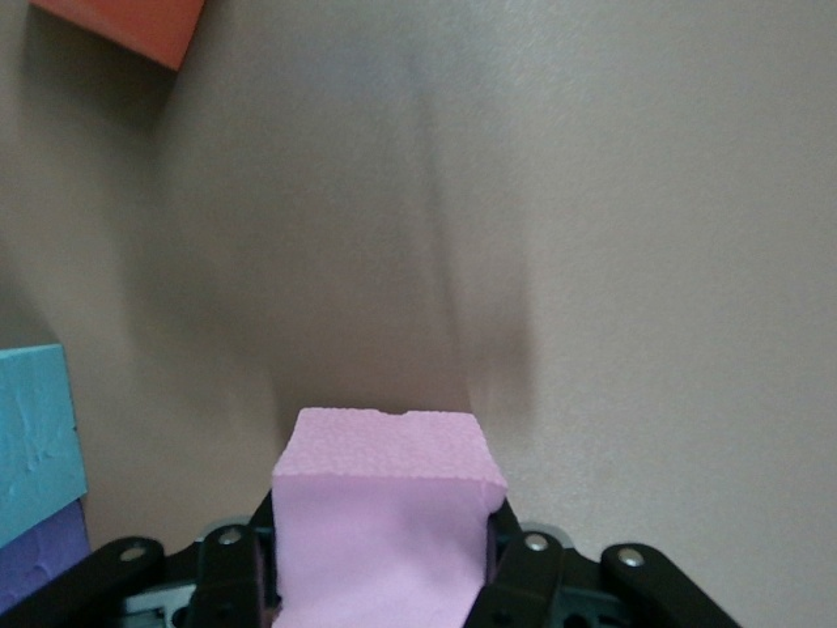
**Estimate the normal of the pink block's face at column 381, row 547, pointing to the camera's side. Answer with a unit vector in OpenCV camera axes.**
x=0.09, y=0.03, z=-1.00

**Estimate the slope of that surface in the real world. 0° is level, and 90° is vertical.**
10 degrees

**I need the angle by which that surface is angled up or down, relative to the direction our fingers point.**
up by 3 degrees

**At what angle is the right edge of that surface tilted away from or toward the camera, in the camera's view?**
away by 2 degrees

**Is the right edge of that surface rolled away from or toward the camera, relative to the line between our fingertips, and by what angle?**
away by 6 degrees

